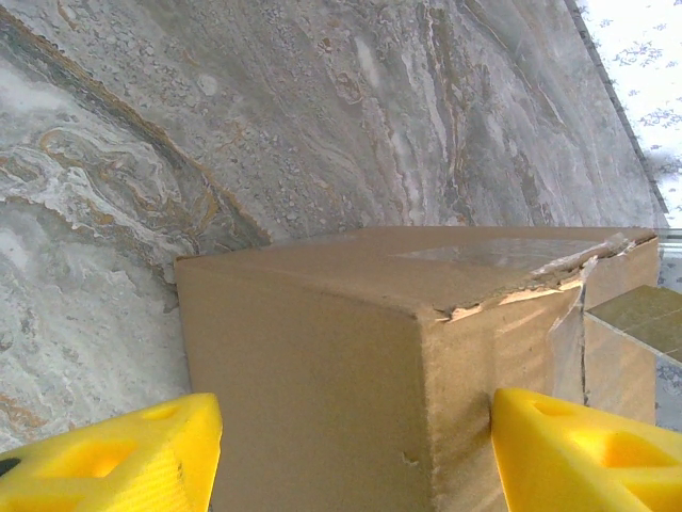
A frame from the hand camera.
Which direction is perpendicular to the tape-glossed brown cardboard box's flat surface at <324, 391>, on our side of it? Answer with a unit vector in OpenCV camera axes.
x=-0.77, y=0.17, z=-0.62
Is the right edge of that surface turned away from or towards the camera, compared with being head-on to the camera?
Towards
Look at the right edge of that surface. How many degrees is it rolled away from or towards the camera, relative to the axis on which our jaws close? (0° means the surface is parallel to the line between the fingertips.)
49° towards
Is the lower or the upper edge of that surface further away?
Lower
